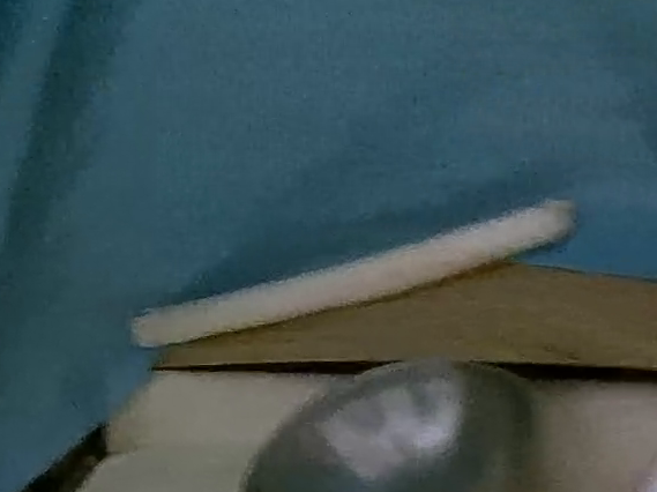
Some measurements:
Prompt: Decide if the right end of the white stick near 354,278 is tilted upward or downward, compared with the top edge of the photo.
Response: upward

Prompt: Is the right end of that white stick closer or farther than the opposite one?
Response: closer

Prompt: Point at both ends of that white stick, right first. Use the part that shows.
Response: 577,227 and 136,348

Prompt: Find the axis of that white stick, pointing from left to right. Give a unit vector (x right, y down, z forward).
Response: [0.88, -0.25, -0.41]

